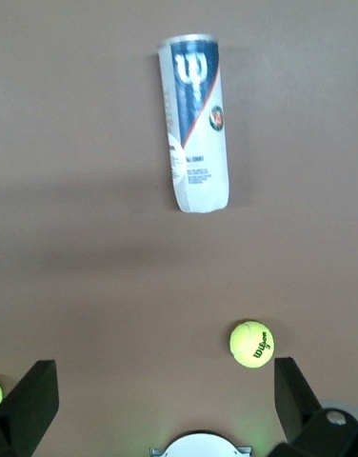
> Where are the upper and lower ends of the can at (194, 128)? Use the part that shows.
(185, 35) and (203, 212)
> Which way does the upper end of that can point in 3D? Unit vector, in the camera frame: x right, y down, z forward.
[-0.11, -0.96, -0.26]
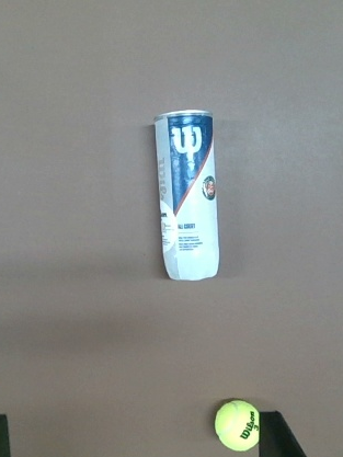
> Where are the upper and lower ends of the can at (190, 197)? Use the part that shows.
(185, 110) and (193, 280)
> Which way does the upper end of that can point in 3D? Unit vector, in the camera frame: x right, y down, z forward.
[-0.06, -1.00, -0.08]
